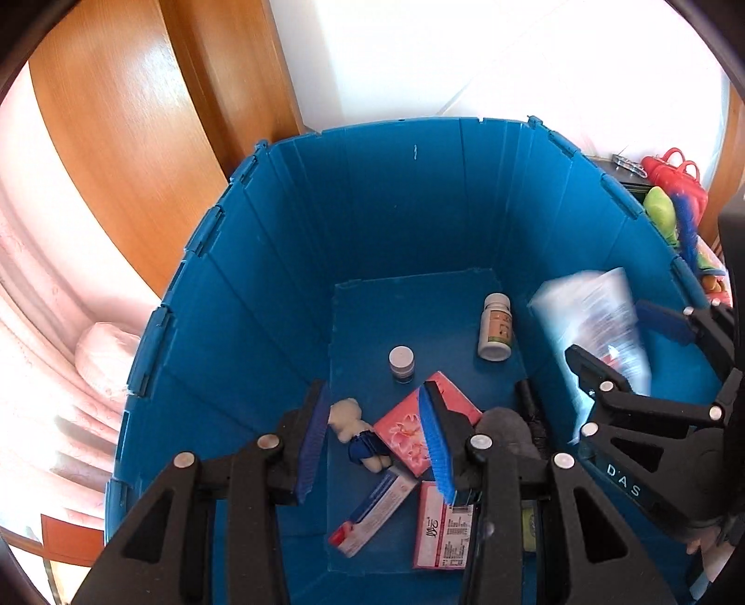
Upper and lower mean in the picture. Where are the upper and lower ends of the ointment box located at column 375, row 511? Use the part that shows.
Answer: column 410, row 470 and column 338, row 551
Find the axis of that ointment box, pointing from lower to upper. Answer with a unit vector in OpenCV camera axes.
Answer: [0.62, -0.67, 0.41]
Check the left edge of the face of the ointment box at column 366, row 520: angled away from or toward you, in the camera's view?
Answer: away
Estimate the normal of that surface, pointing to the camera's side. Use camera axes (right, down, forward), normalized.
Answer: [-0.16, -0.62, -0.77]
